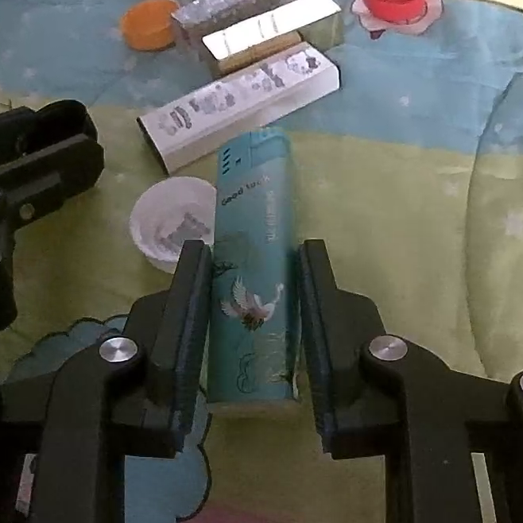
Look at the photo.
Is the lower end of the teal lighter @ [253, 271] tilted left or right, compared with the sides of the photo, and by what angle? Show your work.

Ends: lower [249, 413]; upper [257, 128]
Result: 2 deg left

